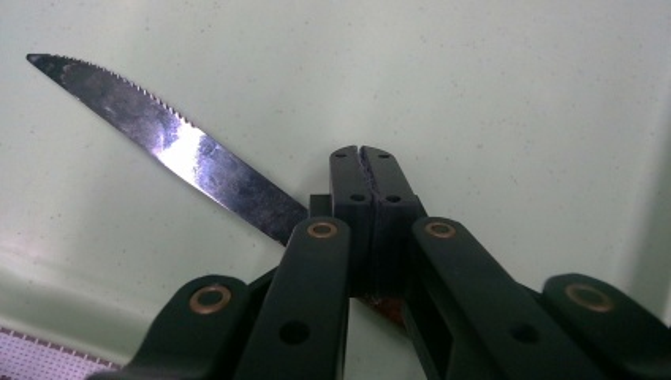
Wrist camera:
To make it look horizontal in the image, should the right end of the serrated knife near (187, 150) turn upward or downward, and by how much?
turn it 36° up
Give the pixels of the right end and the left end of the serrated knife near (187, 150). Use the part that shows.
(297, 229) and (38, 43)
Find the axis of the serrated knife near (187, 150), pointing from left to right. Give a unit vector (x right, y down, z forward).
x=0.81, y=0.59, z=0.03
